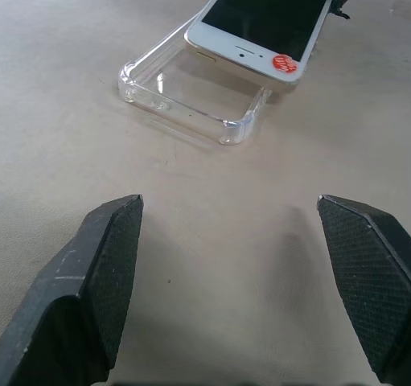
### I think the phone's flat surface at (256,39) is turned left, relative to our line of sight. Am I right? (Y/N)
N

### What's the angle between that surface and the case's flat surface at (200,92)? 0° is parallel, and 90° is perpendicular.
9 degrees

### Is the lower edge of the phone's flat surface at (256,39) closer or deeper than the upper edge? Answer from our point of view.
closer

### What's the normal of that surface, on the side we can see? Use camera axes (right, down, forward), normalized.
[0.11, -0.44, -0.89]

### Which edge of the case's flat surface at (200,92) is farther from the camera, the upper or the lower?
upper

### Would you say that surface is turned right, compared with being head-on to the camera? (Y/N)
Y

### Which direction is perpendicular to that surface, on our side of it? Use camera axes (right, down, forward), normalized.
[0.13, -0.57, -0.81]

